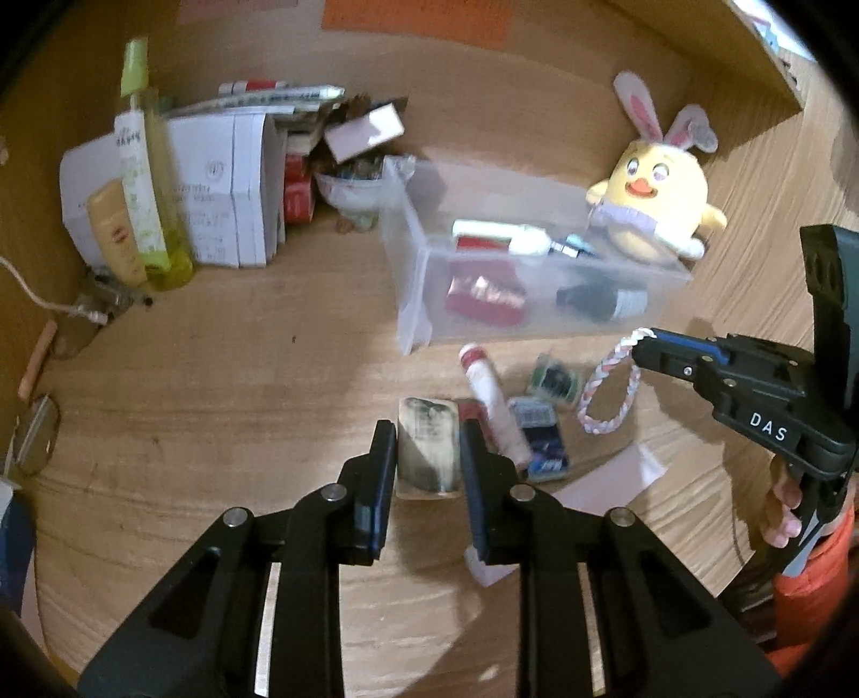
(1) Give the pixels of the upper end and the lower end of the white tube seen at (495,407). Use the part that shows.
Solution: (467,344) and (523,469)
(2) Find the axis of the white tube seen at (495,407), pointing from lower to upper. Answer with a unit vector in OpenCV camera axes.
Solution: (-0.25, -0.71, 0.66)
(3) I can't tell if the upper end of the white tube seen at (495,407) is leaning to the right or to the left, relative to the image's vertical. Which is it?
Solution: to the left
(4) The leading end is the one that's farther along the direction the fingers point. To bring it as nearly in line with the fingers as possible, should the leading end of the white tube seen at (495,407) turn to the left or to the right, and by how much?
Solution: turn it 17° to the right
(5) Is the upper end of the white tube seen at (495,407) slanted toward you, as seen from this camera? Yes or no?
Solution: no
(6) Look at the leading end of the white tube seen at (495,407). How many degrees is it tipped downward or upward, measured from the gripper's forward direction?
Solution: 31° upward
